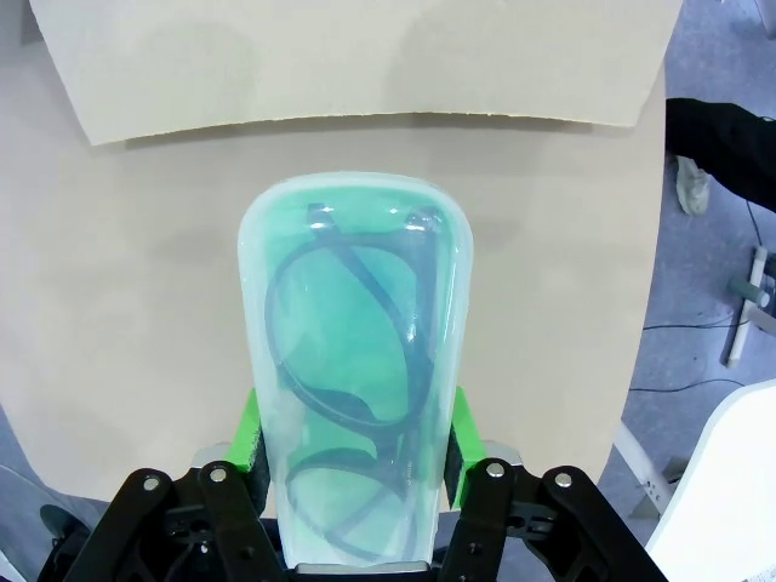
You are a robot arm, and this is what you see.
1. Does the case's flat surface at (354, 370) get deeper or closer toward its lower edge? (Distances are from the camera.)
Deeper.
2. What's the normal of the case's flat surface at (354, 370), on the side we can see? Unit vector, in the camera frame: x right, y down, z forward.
[0.03, 0.25, -0.97]
